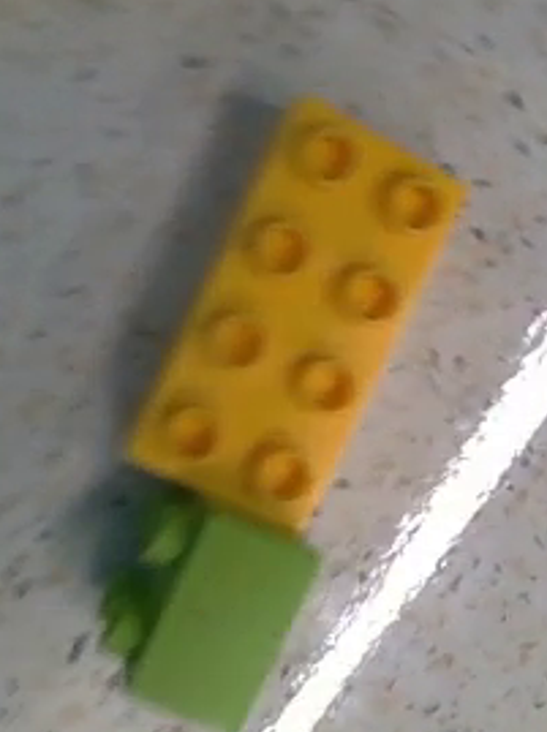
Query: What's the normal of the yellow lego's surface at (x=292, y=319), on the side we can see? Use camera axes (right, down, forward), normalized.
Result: [0.15, 0.06, -0.99]
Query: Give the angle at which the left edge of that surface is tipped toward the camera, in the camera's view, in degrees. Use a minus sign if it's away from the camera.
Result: 10
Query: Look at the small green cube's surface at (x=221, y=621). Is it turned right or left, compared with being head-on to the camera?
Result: Right
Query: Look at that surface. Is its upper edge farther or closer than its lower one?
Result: Closer
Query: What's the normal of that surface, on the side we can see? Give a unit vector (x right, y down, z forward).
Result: [0.19, 0.09, -0.98]
